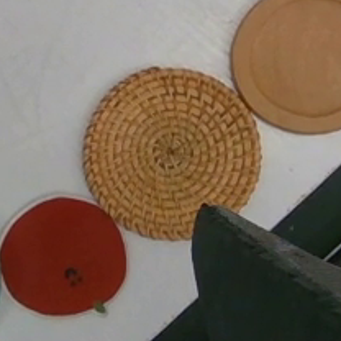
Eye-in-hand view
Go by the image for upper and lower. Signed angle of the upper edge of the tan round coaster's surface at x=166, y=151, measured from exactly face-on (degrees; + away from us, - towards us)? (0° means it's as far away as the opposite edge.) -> -2
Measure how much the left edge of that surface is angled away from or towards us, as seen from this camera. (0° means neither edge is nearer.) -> away by 4 degrees
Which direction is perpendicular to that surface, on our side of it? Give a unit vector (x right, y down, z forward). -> (-0.06, 0.06, -1.00)
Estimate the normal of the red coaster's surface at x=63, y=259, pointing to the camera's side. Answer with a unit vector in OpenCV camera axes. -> (-0.07, 0.08, -0.99)
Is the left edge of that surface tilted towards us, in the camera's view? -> no
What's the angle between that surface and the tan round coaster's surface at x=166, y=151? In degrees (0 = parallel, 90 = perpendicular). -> 1 degree
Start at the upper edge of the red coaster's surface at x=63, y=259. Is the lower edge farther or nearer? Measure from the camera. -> farther
